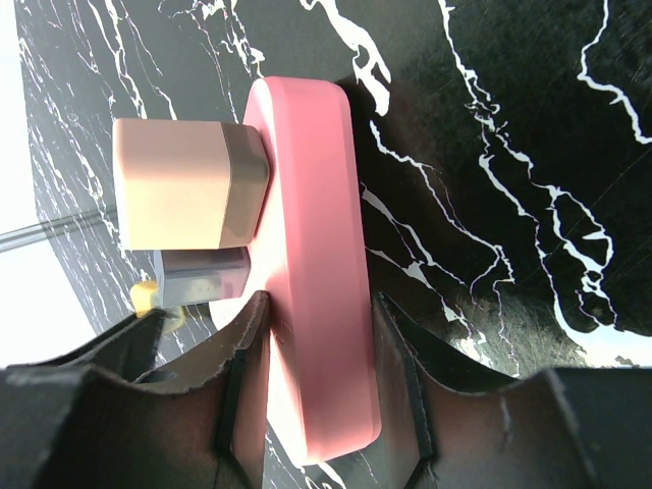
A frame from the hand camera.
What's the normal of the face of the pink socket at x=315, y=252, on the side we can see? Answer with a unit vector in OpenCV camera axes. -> [0.25, -0.02, -0.97]
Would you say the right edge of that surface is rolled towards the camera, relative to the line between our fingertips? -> nope
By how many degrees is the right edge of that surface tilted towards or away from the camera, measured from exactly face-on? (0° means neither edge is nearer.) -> 13° away from the camera
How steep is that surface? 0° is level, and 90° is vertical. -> 65°
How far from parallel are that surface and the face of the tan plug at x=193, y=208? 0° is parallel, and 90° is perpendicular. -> 50°
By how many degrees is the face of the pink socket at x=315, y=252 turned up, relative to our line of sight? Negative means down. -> 0
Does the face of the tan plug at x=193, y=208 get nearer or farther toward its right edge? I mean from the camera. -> farther
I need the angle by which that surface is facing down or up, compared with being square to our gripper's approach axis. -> 2° down
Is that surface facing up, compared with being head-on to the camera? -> nope
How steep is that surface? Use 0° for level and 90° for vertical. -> 66°
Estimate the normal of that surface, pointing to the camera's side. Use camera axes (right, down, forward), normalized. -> [0.31, 0.74, -0.60]
